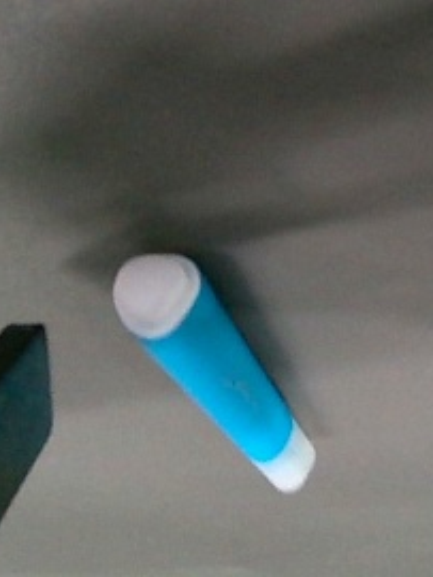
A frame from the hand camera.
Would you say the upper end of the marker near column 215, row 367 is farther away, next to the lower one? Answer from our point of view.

No.

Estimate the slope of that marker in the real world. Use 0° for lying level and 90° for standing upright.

0 degrees.

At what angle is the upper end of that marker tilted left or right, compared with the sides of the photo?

Left by 36 degrees.

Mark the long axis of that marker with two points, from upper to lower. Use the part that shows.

column 134, row 257 and column 301, row 484

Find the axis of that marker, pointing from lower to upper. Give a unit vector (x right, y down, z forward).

x=-0.25, y=-0.40, z=-0.88

